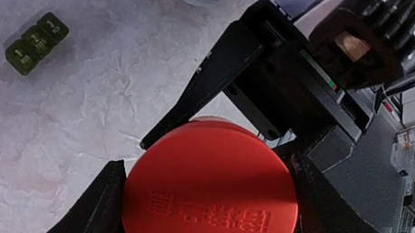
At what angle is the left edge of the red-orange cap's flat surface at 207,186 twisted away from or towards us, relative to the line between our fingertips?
away from us by 1 degree

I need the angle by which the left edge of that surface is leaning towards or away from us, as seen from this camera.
away from us by 1 degree

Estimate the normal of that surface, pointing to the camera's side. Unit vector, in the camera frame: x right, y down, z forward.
x=-0.02, y=-0.05, z=-1.00

